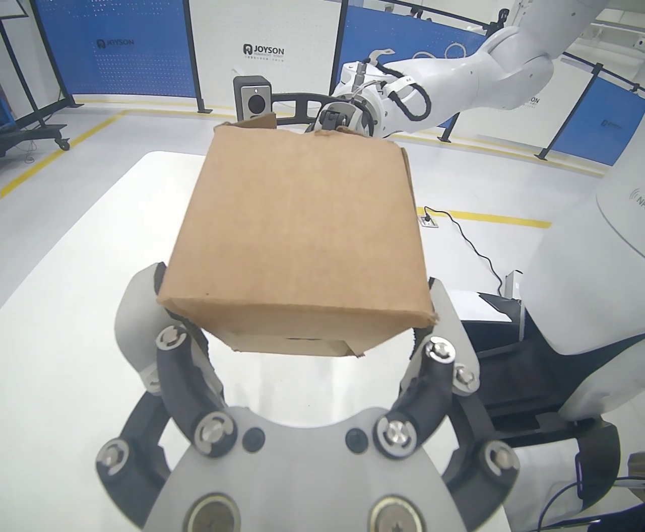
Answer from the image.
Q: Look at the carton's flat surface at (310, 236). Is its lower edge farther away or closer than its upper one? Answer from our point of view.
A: closer
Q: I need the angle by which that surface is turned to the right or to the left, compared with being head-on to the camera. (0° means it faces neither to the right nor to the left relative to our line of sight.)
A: to the right by 4°
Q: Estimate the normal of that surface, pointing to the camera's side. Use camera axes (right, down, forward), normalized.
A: (0.10, -0.44, -0.89)
